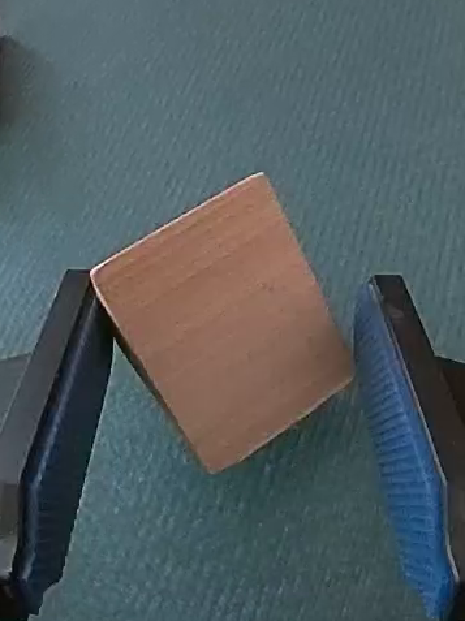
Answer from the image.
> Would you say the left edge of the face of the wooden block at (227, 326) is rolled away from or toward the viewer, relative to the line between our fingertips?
toward the viewer
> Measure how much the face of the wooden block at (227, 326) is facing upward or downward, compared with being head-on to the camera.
10° downward
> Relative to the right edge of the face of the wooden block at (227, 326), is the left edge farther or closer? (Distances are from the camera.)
closer
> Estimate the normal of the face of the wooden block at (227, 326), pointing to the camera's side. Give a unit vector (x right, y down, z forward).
(0.28, 0.14, -0.95)
